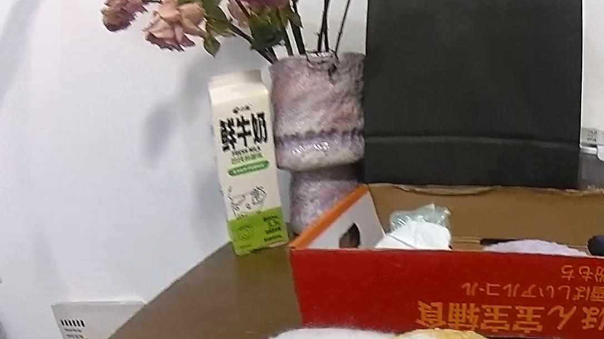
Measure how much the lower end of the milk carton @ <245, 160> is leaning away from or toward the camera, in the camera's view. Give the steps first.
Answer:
Ends: lower <260, 249>; upper <236, 71>
Axis, upper to lower (right, down, forward): x=0.14, y=0.99, z=0.10
Result: 3 degrees away.
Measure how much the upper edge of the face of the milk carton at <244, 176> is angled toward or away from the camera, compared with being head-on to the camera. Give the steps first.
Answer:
Normal (right, down, forward): x=0.25, y=0.07, z=-0.97
Result: 5 degrees toward.
